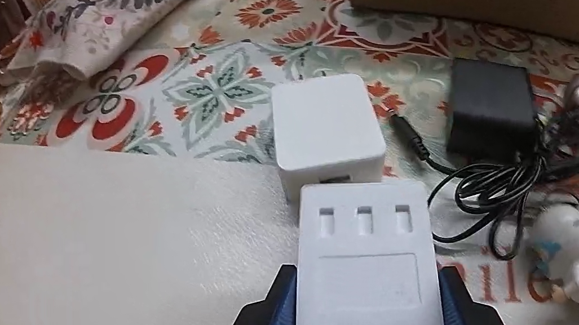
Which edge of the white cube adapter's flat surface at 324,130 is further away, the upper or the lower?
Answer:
Upper.
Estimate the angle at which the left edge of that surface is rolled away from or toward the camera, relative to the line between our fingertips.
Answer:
Toward by 2 degrees.
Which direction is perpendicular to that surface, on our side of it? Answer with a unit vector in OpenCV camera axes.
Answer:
x=-0.13, y=-0.60, z=-0.79
